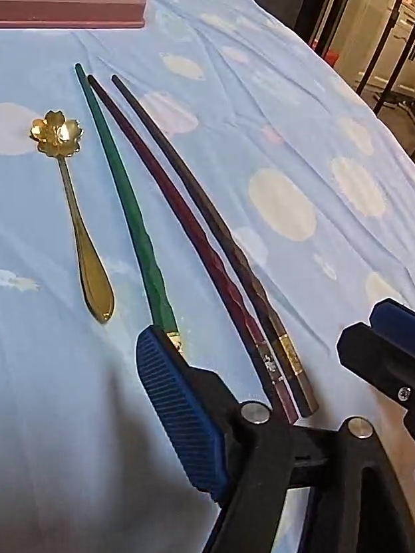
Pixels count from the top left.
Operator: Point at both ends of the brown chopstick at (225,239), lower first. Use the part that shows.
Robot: (311,415) and (112,76)
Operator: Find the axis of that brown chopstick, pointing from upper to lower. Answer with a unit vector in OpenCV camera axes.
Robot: [0.46, 0.83, -0.31]
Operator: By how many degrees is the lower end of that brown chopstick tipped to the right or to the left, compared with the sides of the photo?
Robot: 30° right.
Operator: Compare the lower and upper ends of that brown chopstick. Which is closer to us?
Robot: Lower.
